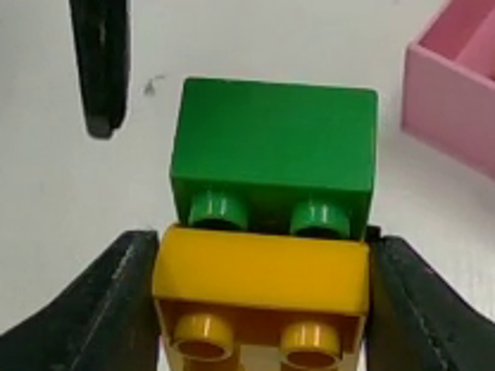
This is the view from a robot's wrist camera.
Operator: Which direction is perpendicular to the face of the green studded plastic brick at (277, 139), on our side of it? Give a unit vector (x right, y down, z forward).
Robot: [-0.04, -0.48, -0.88]
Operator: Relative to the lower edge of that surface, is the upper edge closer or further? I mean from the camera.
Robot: further
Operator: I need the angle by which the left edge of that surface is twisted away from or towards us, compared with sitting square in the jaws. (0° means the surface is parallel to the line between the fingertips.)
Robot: 0°
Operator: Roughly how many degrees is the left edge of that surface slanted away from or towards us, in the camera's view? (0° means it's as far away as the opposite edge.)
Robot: away from us by 1°
